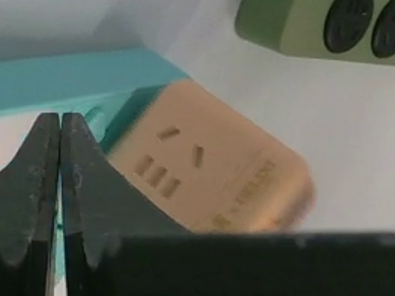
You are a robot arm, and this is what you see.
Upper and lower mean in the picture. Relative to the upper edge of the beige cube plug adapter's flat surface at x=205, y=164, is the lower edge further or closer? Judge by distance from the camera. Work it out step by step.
Normal (right, down, forward): [-0.22, -0.41, -0.89]
Result: closer
